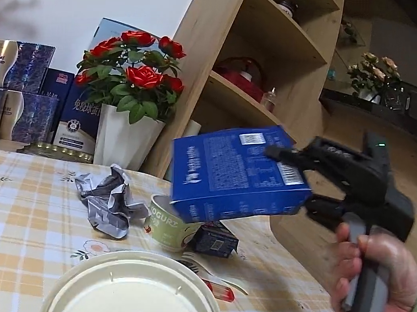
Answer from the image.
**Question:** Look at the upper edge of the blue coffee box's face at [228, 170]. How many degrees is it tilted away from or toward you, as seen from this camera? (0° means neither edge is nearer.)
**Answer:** 49 degrees away from me

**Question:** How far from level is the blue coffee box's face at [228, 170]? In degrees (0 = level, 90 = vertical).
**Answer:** 50 degrees

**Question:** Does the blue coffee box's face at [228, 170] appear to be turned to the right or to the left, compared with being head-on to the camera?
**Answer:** To the left

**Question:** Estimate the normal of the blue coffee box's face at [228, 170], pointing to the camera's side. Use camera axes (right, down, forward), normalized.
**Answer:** x=-0.16, y=-0.78, z=-0.60

